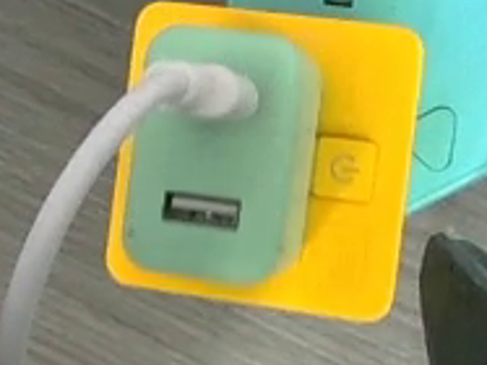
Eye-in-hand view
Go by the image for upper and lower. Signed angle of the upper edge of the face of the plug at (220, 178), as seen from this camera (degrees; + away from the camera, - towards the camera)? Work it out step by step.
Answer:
Normal (right, down, forward): [-0.13, 0.04, -0.99]
Result: -2
